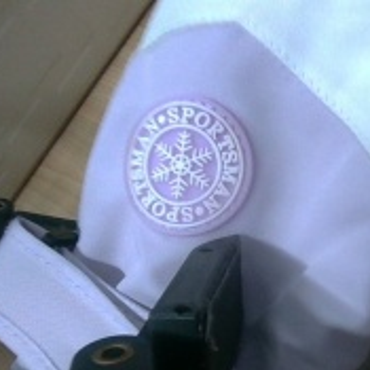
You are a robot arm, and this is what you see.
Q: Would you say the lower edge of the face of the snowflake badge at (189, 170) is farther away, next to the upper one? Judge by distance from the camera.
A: no
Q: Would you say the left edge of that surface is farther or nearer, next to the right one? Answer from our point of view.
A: farther
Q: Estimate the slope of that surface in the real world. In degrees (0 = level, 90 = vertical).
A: 22 degrees
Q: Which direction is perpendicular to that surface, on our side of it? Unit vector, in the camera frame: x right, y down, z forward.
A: (-0.44, -0.22, -0.87)
